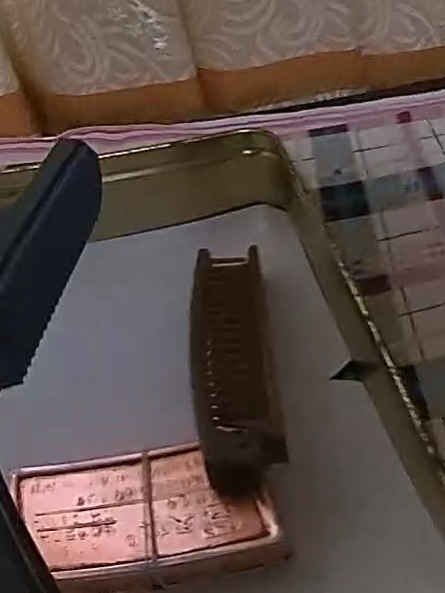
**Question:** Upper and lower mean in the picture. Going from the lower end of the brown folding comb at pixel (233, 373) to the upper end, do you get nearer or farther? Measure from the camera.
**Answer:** Farther.

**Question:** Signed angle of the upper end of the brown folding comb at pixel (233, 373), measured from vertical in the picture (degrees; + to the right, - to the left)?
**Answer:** -3

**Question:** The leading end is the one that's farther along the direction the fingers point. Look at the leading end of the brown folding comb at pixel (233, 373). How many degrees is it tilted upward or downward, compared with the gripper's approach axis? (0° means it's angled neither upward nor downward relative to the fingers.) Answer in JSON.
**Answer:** {"direction": "down", "degrees": 2}

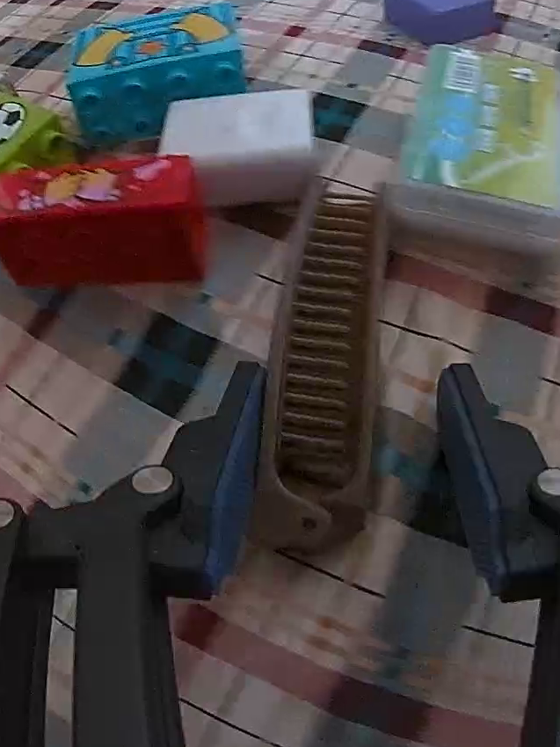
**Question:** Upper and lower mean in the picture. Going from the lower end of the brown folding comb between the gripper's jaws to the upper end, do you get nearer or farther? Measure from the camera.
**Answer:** Farther.

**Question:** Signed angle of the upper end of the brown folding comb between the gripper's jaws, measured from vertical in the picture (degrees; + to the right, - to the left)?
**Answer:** 4

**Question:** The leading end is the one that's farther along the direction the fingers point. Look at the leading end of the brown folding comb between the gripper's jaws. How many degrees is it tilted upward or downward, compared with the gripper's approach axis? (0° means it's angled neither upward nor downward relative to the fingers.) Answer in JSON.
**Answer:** {"direction": "up", "degrees": 33}

